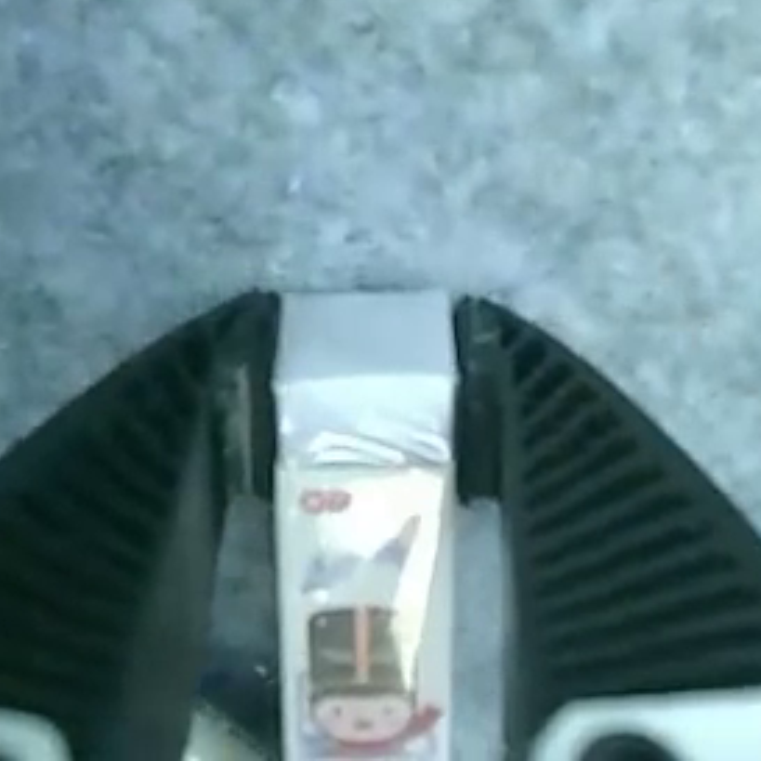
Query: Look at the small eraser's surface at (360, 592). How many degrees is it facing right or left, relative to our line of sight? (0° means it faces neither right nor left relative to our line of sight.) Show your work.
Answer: Normal (right, down, forward): (-0.02, 0.55, -0.83)
Result: 2° left
